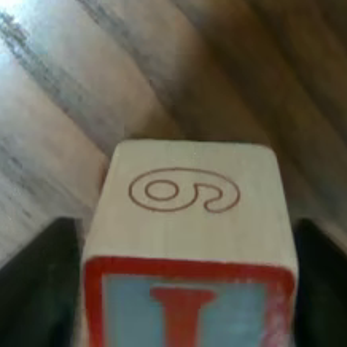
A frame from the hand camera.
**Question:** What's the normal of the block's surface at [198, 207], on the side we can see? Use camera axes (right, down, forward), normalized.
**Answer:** (0.03, -0.79, -0.61)

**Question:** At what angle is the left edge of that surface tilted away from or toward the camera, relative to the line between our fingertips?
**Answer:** toward by 1°

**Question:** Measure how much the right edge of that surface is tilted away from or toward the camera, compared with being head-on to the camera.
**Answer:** away by 4°

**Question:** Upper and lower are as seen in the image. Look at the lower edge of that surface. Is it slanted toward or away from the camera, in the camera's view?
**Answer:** toward

